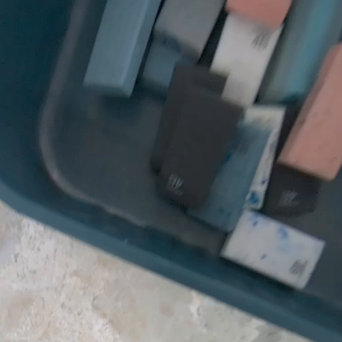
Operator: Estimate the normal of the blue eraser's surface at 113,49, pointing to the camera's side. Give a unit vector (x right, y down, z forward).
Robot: (-0.30, -0.29, -0.91)
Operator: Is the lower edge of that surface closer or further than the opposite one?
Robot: closer
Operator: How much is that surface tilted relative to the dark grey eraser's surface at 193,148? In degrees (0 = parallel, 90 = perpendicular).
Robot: 23 degrees
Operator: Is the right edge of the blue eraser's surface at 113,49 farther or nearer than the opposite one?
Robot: nearer
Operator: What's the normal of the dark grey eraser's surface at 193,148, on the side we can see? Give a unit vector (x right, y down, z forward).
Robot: (-0.21, 0.09, -0.97)
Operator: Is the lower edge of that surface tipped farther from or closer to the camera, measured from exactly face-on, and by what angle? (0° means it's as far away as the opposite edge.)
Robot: 2 degrees farther
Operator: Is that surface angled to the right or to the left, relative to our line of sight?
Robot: left
